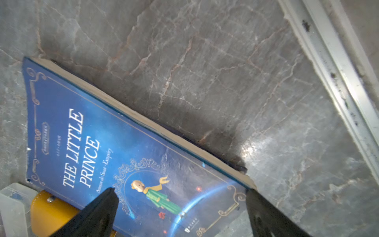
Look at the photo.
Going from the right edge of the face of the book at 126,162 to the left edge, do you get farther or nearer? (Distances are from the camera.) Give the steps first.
Normal (right, down, forward): [-0.17, 0.37, -0.91]
Result: farther

